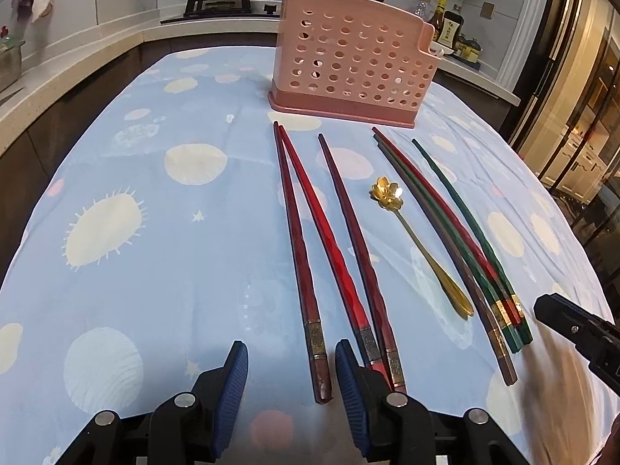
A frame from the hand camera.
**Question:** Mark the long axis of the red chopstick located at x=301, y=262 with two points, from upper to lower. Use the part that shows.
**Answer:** x=275, y=121 and x=324, y=403

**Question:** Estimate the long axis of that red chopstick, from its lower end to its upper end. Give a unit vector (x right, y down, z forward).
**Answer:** (-0.16, -0.76, 0.63)

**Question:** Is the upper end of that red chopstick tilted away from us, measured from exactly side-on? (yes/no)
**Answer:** yes

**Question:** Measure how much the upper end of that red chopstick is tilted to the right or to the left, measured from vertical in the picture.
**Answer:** 10° left

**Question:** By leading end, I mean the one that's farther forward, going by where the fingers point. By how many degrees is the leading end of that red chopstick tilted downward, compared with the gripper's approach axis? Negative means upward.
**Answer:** -43

